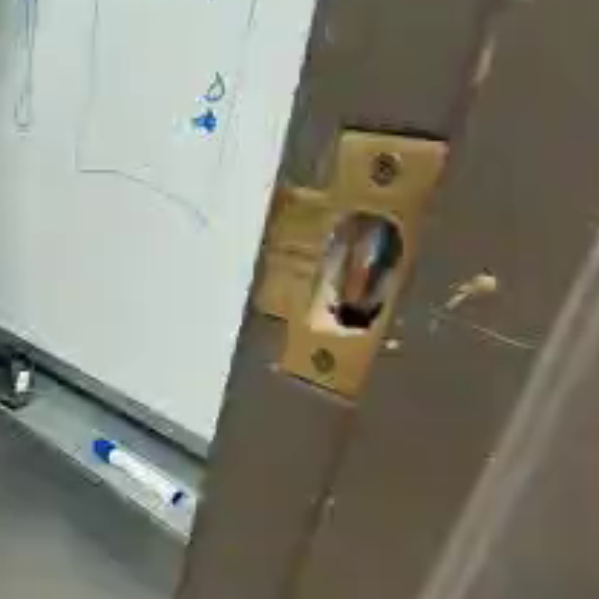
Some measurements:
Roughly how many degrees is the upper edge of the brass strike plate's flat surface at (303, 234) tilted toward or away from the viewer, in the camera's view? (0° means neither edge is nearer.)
4 degrees toward the viewer
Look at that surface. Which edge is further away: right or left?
the left edge
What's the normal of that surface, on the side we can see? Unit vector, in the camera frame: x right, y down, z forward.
x=-0.62, y=0.10, z=-0.78
